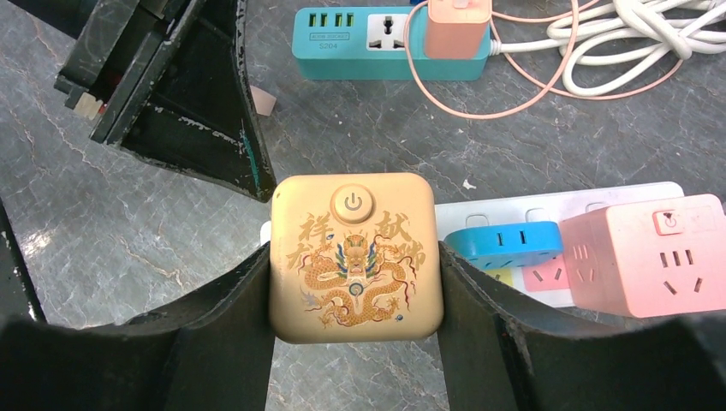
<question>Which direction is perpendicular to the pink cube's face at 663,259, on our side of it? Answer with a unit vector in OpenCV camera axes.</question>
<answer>(-0.08, -0.18, -0.98)</answer>
